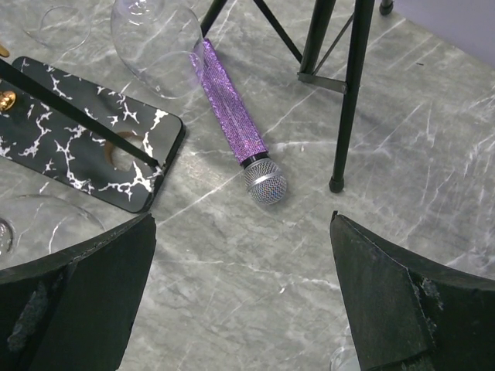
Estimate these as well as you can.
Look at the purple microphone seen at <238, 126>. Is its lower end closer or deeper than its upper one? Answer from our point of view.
closer

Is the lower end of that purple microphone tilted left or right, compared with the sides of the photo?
right

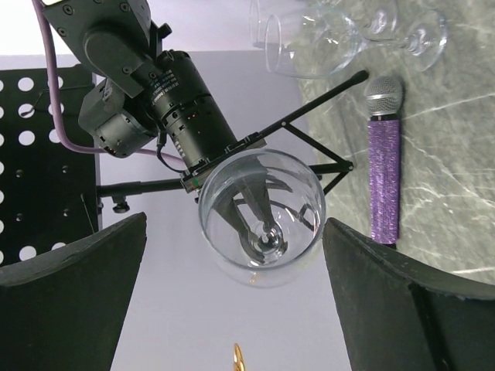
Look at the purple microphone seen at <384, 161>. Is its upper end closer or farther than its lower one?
closer

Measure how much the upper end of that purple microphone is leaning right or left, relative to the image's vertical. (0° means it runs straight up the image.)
right by 1°

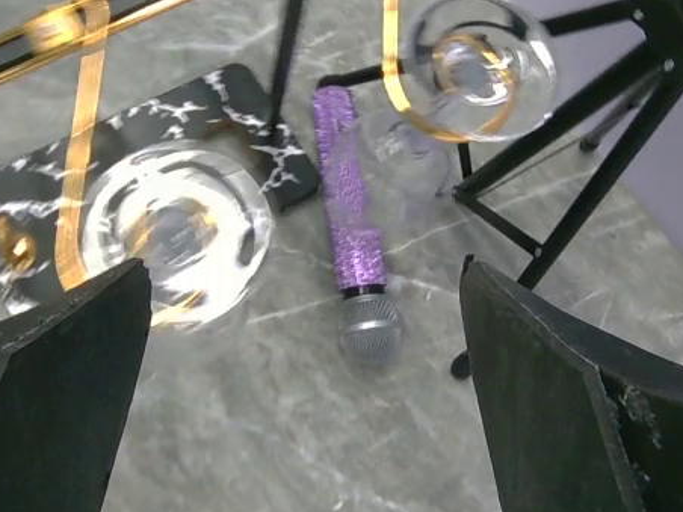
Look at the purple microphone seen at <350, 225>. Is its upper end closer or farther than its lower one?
farther

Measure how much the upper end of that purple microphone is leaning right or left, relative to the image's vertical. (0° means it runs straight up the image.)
left by 11°

